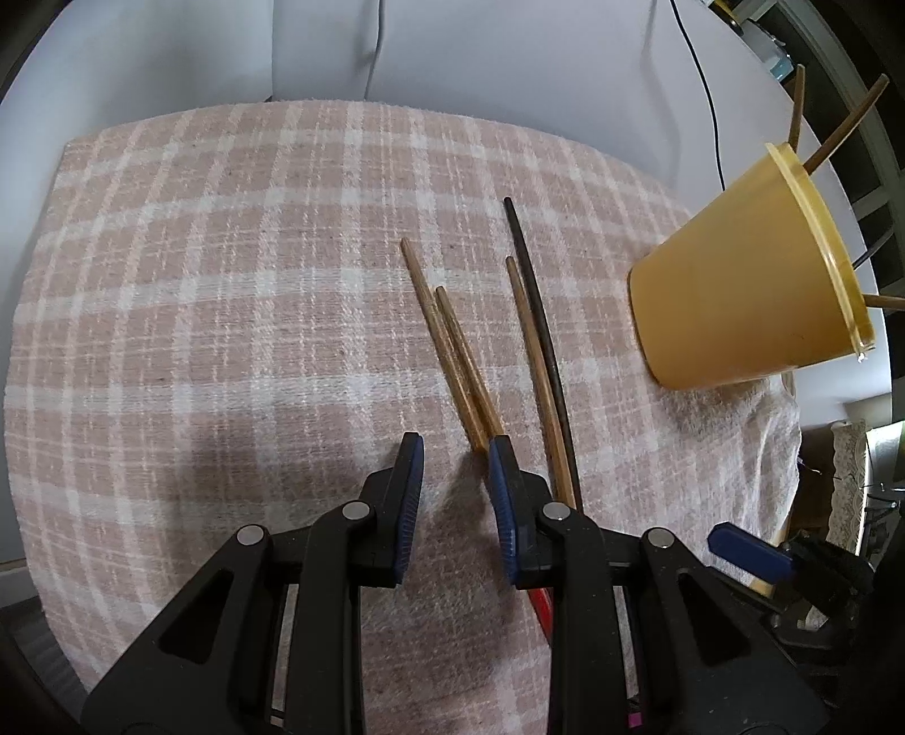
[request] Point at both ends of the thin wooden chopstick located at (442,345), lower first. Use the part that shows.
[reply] (482,453) and (403,237)
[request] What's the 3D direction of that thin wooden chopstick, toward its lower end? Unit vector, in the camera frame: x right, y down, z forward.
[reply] [0.34, 0.93, -0.15]
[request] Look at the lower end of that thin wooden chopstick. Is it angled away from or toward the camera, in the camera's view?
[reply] toward the camera
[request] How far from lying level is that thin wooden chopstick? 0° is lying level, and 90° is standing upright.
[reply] 2°
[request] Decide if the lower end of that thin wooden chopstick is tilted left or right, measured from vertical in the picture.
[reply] right
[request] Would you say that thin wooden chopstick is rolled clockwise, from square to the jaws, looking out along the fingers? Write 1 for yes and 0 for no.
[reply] 0
